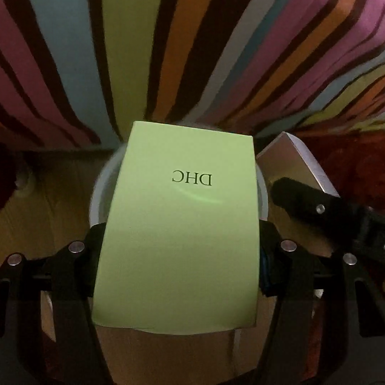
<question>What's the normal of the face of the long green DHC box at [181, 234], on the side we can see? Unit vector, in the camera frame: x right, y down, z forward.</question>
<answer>(0.17, -0.37, -0.91)</answer>
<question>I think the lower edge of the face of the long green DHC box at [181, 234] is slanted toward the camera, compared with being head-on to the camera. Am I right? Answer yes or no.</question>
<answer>Yes</answer>
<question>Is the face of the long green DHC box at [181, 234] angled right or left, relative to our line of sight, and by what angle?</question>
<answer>8° right</answer>
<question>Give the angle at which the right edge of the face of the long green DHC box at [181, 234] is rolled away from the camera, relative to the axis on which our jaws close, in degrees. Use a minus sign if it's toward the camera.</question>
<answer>7</answer>
